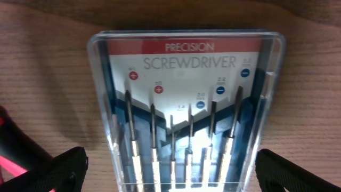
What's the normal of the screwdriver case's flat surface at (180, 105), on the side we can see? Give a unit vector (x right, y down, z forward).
[-0.01, 0.39, -0.92]
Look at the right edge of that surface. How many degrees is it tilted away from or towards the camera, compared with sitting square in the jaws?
0 deg
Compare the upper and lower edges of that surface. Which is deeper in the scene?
lower
